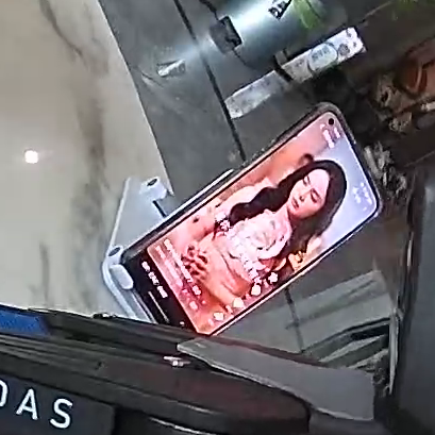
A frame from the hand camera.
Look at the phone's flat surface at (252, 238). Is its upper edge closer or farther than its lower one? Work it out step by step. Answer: Normal (right, down, forward): [0.01, 0.12, -0.99]
Result: Closer
